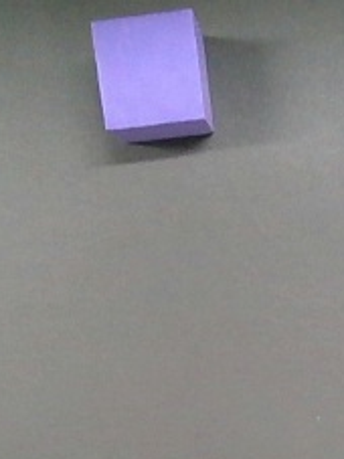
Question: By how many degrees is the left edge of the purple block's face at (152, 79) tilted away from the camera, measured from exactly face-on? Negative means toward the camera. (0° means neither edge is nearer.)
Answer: 8

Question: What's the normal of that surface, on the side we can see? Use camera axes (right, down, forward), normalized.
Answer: x=-0.12, y=-0.04, z=-0.99

